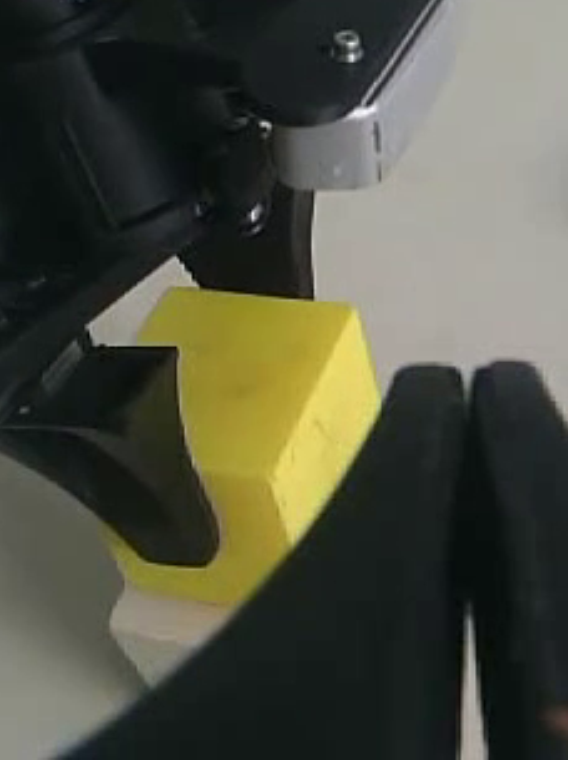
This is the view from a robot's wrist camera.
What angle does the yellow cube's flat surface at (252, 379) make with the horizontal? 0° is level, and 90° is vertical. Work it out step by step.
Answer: Normal (right, down, forward): [-0.23, -0.58, -0.78]
Up: [-0.25, -0.57, -0.78]
Result: 2 degrees
